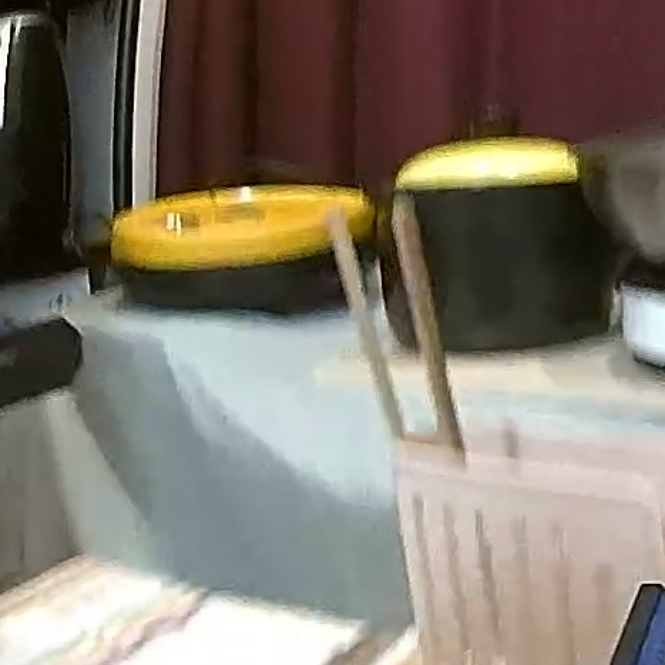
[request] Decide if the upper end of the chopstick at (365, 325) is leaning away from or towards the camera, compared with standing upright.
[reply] Towards the camera
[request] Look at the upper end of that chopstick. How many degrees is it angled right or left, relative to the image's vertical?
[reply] 17 degrees left
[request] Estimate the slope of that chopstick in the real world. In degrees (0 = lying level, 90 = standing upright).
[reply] 73 degrees
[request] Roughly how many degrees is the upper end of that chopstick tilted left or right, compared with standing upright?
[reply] 14 degrees left
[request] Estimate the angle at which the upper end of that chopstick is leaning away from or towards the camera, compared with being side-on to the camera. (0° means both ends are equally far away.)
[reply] 18 degrees towards the camera
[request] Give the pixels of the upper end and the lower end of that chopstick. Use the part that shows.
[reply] (332, 208) and (402, 440)
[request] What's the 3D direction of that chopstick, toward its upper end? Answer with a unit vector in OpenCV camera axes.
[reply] [-0.31, -0.90, -0.30]
